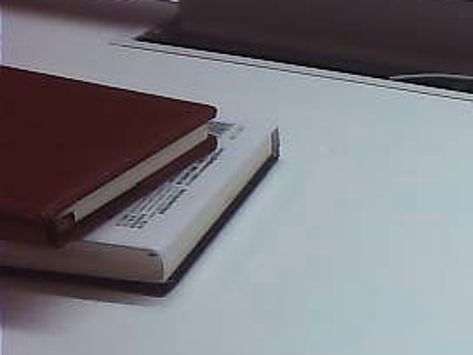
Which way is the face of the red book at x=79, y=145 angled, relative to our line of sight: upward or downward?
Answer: upward
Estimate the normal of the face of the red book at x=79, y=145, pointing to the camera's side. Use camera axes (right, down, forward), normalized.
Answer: x=-0.02, y=-0.91, z=-0.42
